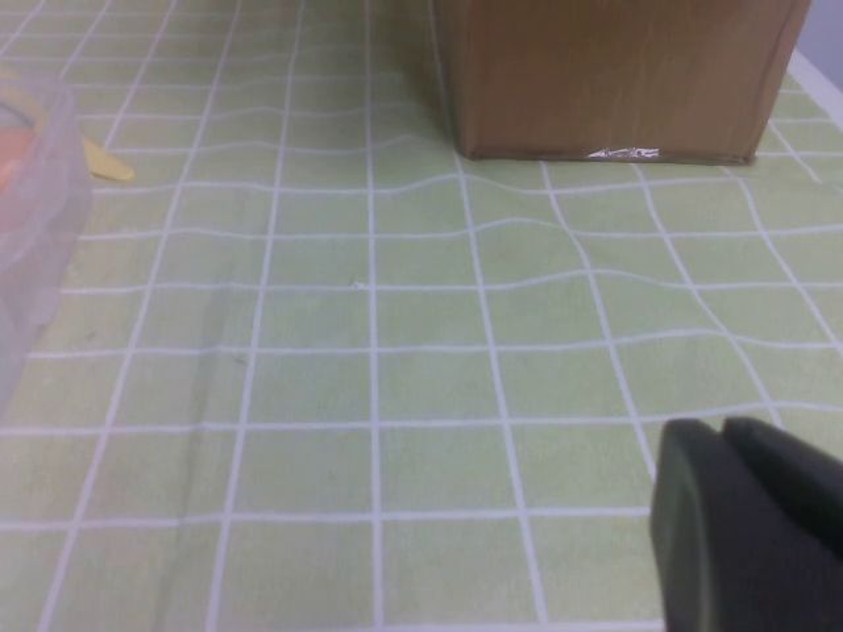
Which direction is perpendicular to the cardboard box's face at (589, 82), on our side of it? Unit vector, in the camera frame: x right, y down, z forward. x=0.02, y=0.64, z=-0.76
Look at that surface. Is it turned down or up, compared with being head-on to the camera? down
